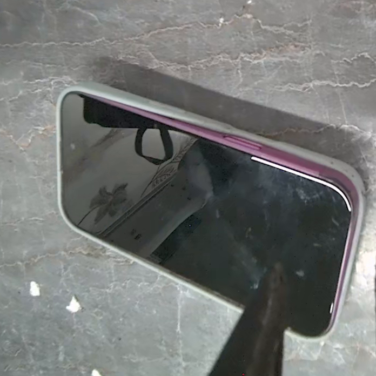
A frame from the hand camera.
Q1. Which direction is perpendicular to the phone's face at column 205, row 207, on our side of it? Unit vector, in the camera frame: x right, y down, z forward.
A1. x=-0.59, y=0.37, z=-0.71

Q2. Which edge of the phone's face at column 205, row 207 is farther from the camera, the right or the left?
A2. left

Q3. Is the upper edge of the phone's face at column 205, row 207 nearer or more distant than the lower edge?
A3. nearer

